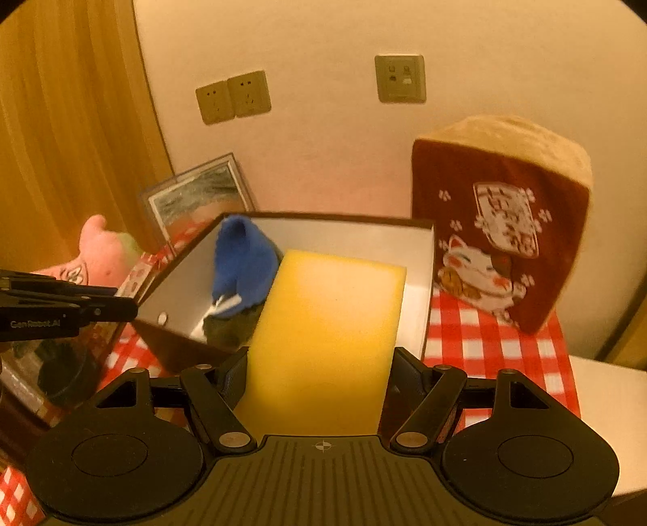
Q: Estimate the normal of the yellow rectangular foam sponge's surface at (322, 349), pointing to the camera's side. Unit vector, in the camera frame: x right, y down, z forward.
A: [-0.05, -0.53, -0.85]
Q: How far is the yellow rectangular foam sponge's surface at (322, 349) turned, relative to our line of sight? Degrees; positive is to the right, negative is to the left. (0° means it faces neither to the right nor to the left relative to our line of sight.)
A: -3
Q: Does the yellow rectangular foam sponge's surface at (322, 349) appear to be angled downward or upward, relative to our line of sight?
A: Up.
